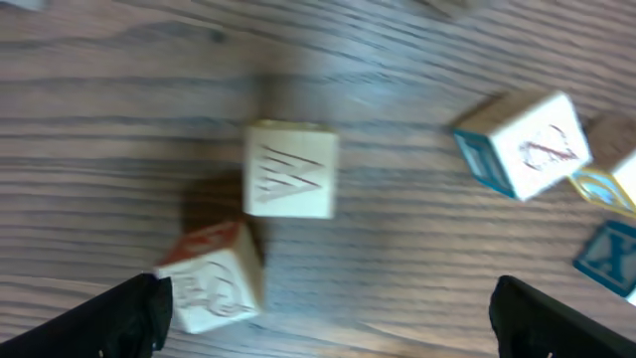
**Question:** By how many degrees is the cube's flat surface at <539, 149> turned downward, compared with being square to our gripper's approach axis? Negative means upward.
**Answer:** -13

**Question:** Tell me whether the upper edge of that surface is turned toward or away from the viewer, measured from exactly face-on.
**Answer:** Toward.

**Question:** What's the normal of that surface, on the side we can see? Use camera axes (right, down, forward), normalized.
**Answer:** (0.06, 0.23, -0.97)

